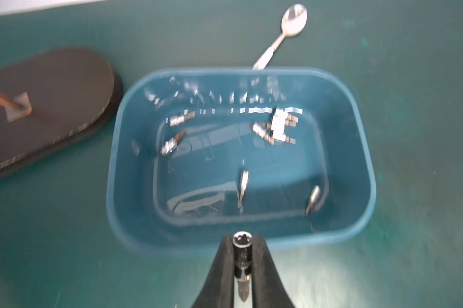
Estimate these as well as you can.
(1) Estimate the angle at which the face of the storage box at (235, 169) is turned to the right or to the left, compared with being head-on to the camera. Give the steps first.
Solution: Normal (right, down, forward): x=0.00, y=-0.22, z=-0.98
Result: 2° right
